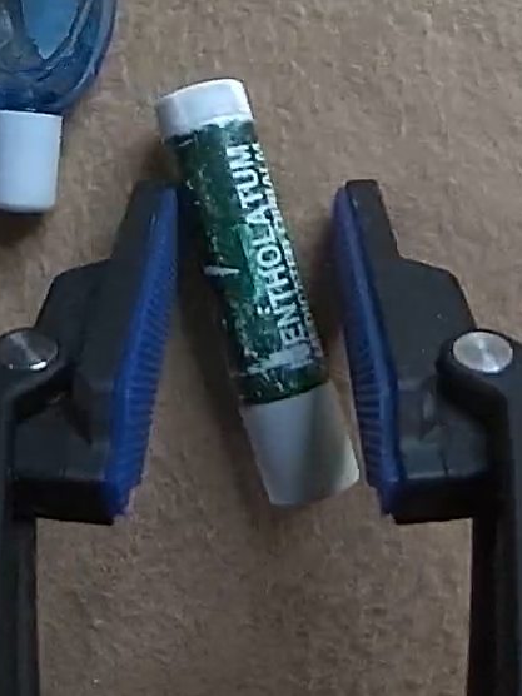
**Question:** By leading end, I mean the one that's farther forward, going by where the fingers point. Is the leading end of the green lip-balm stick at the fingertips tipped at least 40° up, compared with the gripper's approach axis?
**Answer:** yes

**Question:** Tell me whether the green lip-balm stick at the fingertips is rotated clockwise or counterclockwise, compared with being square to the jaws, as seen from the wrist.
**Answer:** counterclockwise

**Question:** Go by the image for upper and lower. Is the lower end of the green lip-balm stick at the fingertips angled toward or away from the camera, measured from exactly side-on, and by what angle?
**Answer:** away by 3°

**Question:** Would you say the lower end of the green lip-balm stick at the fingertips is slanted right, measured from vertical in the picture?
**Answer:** yes

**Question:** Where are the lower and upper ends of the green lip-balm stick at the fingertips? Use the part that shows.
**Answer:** (324, 500) and (195, 84)

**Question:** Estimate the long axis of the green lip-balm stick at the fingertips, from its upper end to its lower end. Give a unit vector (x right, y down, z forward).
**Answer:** (0.29, 0.95, 0.11)

